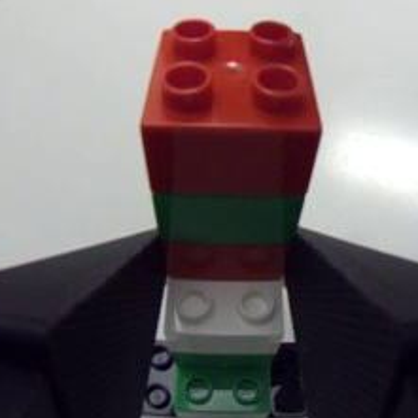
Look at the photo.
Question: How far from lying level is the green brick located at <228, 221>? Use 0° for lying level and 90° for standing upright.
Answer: 15 deg

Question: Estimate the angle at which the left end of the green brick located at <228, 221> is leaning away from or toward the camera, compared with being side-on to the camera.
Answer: 3 deg toward the camera

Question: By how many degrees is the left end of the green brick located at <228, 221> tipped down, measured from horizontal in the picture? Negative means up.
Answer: -2

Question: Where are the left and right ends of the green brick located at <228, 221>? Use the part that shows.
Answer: <153, 217> and <303, 222>

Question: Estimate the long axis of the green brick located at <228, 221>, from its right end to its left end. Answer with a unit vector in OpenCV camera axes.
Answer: [-1.00, -0.04, 0.00]

